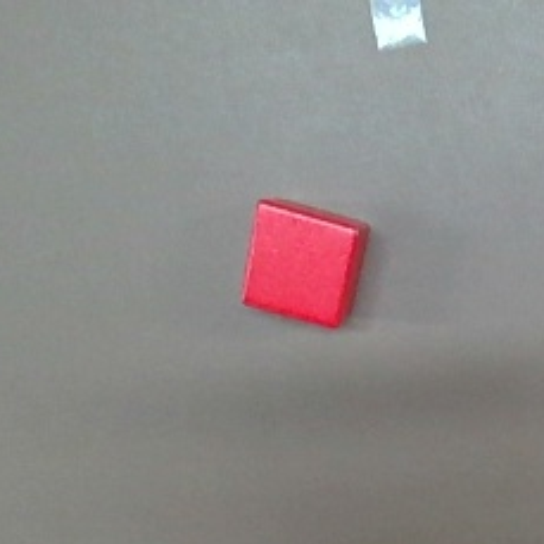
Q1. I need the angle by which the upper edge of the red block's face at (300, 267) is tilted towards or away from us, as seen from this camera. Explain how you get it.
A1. Normal (right, down, forward): (-0.17, 0.07, -0.98)
Result: 4 degrees towards us

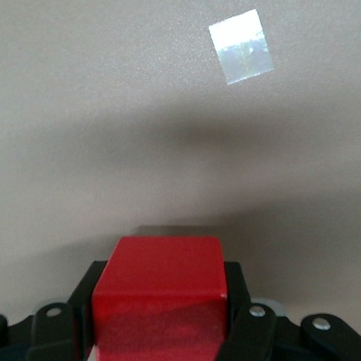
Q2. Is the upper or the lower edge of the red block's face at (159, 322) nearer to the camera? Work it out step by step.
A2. Normal (right, down, forward): (0.00, 0.29, -0.96)
Result: the upper edge

